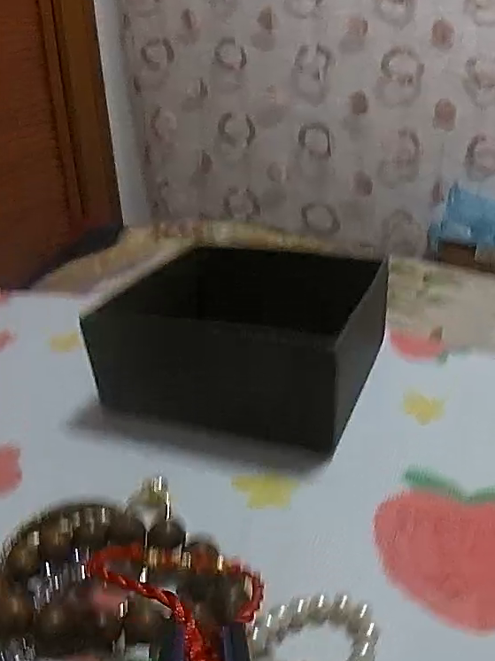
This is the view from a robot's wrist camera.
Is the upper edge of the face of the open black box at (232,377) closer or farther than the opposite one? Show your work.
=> Normal (right, down, forward): [-0.38, 0.42, -0.82]
Result: closer
